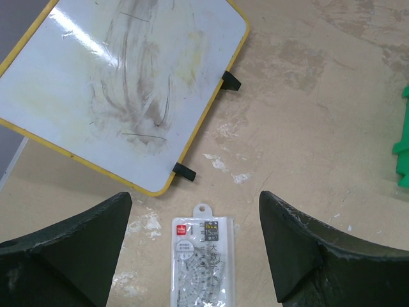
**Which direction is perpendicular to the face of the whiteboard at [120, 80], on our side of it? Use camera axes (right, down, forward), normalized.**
[0.48, 0.02, -0.87]

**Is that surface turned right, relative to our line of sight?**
Yep

